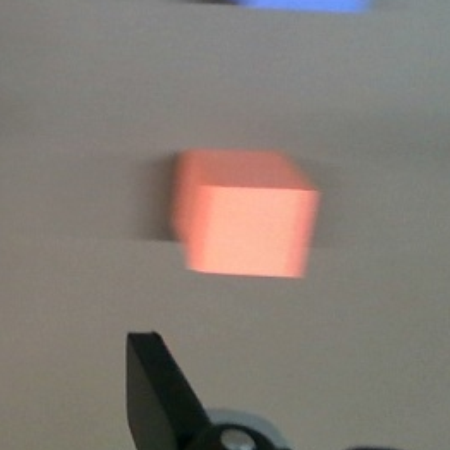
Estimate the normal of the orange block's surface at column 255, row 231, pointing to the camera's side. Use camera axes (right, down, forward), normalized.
x=0.25, y=0.47, z=-0.85
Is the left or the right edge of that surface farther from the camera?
Right
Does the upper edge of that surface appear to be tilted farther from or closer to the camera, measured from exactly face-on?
Closer
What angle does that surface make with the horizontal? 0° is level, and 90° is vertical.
1 degree
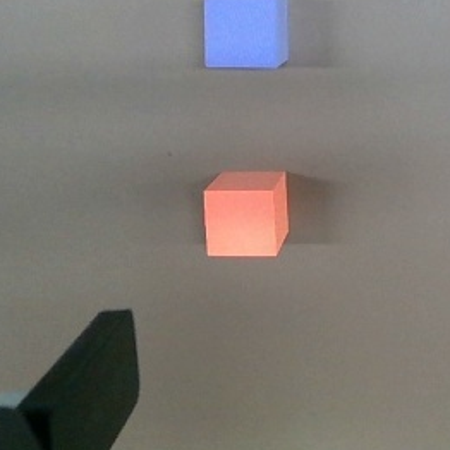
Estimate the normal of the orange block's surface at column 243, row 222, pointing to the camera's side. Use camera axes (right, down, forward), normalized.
x=-0.25, y=0.33, z=-0.91
